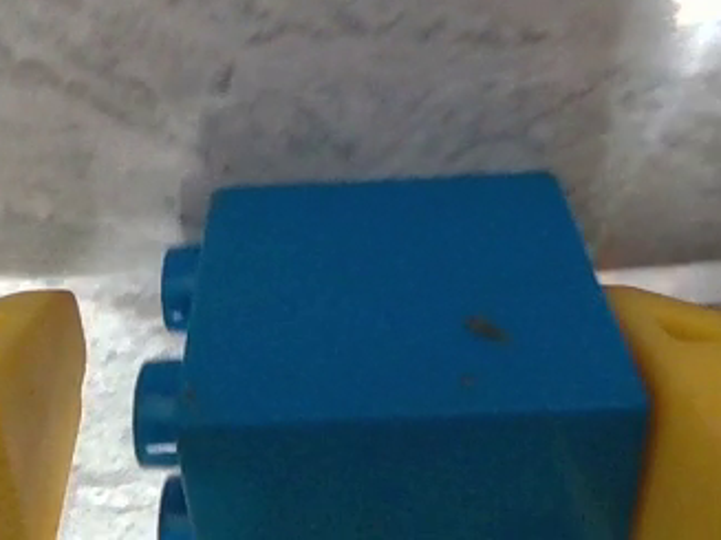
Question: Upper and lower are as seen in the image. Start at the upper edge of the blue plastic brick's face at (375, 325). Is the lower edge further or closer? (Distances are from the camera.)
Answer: Closer.

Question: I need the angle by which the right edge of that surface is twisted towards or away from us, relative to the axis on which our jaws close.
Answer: 2 degrees towards us.

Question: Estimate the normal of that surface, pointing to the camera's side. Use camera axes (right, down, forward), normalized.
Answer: x=-0.01, y=-0.77, z=-0.64

